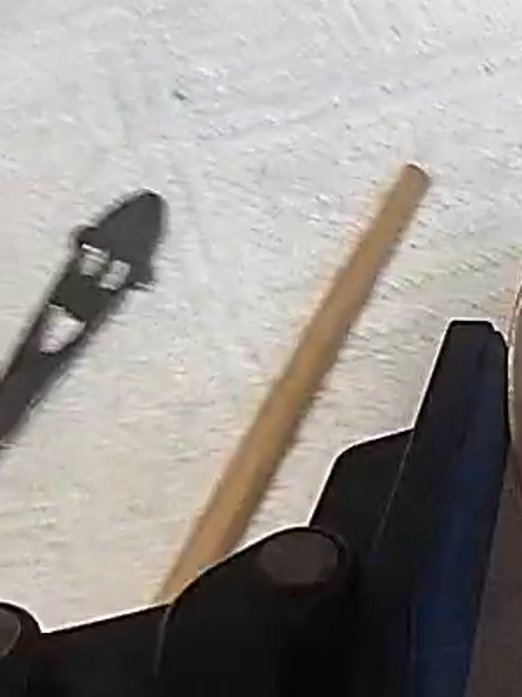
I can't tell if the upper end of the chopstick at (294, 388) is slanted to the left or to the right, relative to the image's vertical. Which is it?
Right
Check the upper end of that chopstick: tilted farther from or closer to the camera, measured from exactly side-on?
Farther
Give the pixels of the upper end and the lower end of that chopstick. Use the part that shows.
(421, 169) and (174, 609)
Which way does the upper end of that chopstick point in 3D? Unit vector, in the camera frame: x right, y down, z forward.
[0.51, -0.85, 0.15]
